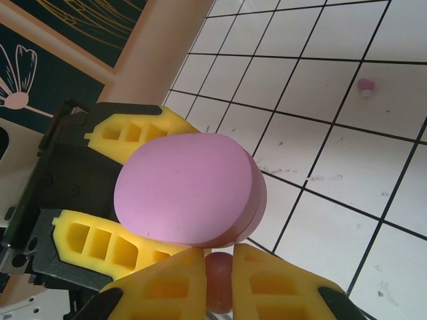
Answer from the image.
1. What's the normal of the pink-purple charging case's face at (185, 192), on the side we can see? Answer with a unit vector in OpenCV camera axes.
x=-0.41, y=-0.32, z=-0.86
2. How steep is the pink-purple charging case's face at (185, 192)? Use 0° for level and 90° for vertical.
13°
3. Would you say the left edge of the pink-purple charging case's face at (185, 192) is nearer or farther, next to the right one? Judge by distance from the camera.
farther
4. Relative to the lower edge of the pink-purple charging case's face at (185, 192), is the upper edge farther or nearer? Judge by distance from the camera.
farther
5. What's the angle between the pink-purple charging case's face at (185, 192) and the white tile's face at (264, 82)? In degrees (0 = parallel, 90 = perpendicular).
13°
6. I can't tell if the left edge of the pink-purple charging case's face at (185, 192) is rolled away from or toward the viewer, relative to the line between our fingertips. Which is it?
away
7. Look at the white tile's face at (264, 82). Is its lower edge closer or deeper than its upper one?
closer
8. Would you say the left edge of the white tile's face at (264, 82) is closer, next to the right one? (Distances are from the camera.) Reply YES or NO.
NO
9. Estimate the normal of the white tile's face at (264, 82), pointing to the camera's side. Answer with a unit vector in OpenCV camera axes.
x=-0.60, y=-0.32, z=-0.74
